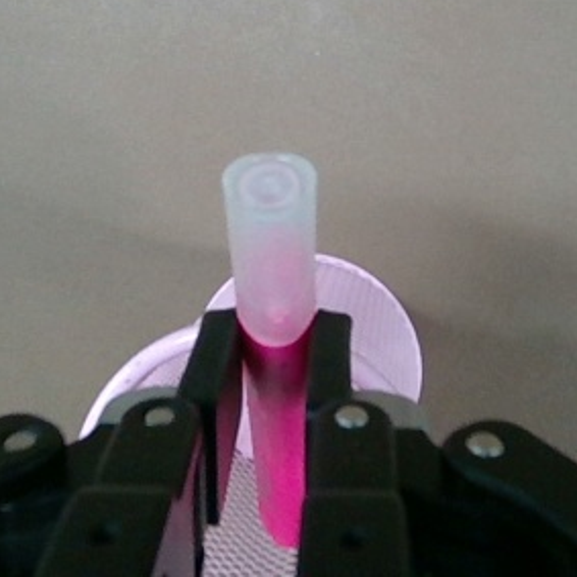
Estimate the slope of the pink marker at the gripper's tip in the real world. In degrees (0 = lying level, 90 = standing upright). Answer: 28°
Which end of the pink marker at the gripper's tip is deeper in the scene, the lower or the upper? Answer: Lower
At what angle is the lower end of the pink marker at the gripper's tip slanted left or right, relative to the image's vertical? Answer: 2° right
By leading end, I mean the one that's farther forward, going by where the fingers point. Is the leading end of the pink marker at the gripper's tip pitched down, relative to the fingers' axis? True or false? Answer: True
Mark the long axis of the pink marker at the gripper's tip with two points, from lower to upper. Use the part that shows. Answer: x=284, y=546 and x=270, y=153
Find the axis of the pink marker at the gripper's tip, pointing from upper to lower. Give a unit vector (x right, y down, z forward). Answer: [0.02, 0.74, 0.67]
